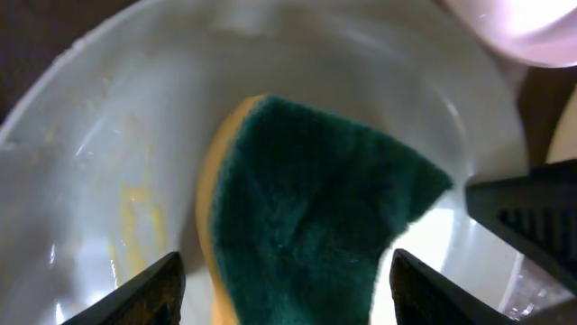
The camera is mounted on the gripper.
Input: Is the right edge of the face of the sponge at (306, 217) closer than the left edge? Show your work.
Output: Normal (right, down, forward): x=0.15, y=0.18, z=-0.97
Result: no
